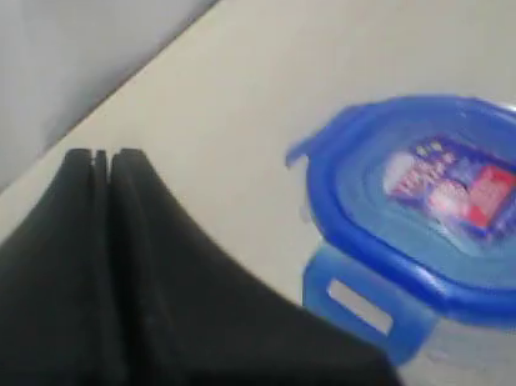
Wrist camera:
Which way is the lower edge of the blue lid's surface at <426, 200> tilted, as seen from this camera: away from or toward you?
toward
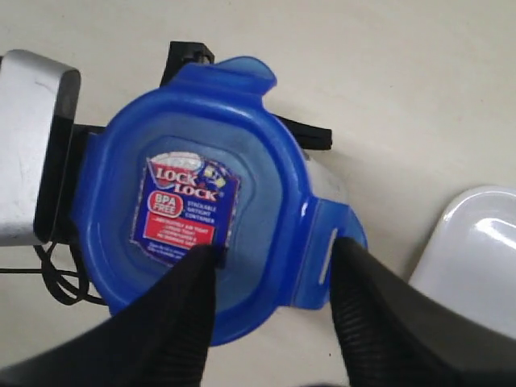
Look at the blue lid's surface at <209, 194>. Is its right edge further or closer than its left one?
closer
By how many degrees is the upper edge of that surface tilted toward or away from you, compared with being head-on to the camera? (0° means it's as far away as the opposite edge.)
3° toward
